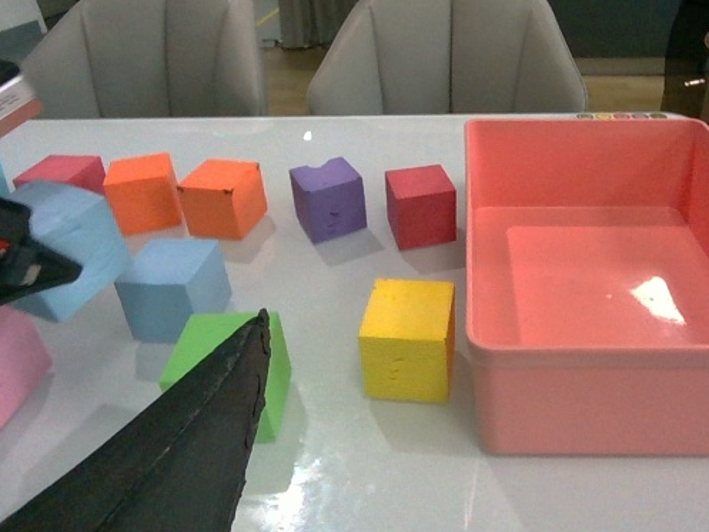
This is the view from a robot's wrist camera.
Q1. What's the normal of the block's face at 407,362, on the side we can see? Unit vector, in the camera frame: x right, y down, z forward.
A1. [-0.22, 0.62, -0.75]

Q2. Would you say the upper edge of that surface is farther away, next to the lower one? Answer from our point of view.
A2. No

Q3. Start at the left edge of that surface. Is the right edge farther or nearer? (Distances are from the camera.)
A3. Nearer

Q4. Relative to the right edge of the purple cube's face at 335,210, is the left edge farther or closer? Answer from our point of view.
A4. Closer

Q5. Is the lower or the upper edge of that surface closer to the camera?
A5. Upper

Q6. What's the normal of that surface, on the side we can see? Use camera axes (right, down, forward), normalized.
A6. [0.37, 0.54, -0.75]

